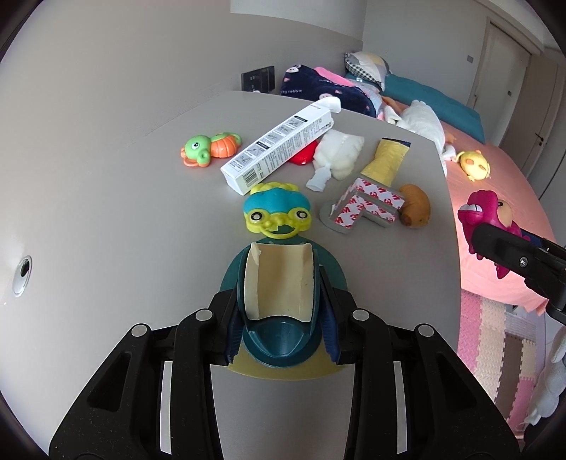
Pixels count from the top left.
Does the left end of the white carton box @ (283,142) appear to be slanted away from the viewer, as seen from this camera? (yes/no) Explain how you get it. Ends: left (229,186); right (340,101)
Axis, right to left (right, down, forward): x=-0.70, y=0.69, z=-0.20
Result: No.
